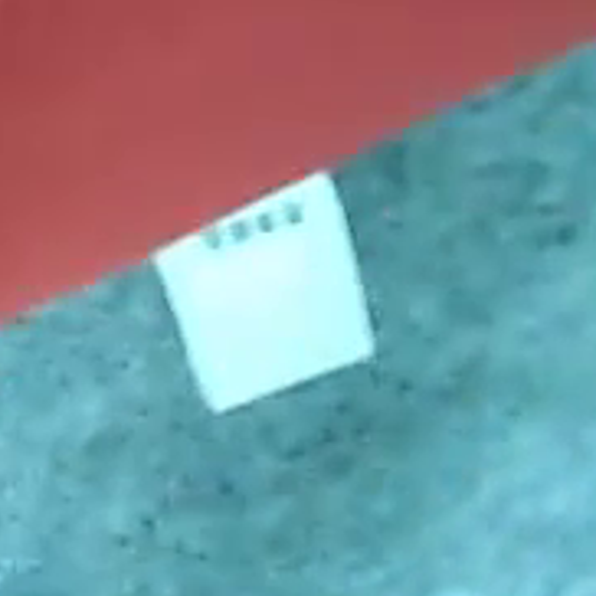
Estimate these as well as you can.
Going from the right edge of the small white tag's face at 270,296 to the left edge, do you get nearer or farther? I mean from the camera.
Nearer
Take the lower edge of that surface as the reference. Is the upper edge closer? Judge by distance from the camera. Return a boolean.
True
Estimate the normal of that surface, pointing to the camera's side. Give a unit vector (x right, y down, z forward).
(0.48, 0.62, -0.62)
